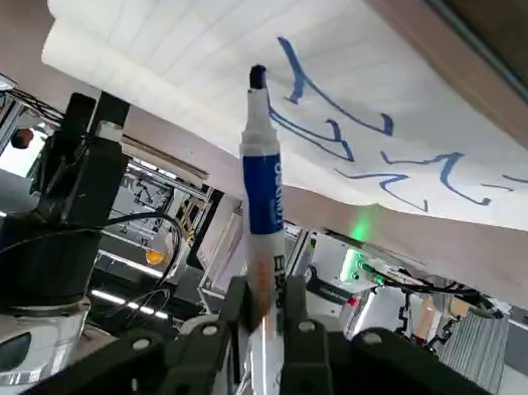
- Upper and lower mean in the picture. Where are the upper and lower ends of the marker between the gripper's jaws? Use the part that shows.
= x=256, y=65 and x=273, y=394
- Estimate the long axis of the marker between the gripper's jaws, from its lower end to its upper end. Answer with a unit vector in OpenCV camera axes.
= [-0.05, -0.97, -0.25]
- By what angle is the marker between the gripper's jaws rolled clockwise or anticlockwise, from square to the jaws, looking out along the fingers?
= anticlockwise by 2°
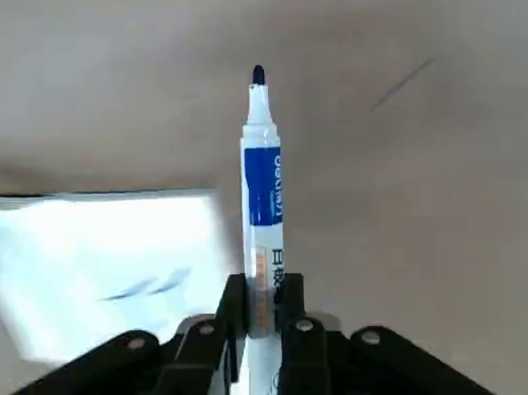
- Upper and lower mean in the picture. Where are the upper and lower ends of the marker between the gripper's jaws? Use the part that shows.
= x=259, y=65 and x=266, y=394
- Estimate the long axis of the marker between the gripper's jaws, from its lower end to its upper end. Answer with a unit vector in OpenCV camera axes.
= [-0.02, -0.99, -0.14]
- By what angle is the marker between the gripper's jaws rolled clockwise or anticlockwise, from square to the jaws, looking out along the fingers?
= anticlockwise by 1°
